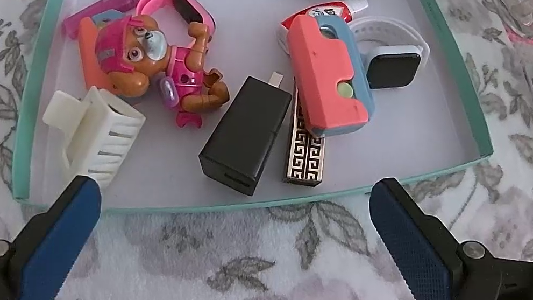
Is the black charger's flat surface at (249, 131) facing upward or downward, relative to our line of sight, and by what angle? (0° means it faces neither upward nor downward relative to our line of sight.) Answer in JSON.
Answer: {"direction": "up", "degrees": 23}
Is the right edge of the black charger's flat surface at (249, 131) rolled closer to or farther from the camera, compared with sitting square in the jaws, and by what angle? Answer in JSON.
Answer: {"direction": "none", "degrees": 0}
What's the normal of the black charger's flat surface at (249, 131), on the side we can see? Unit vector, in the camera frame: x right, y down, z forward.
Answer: (0.10, -0.34, -0.94)
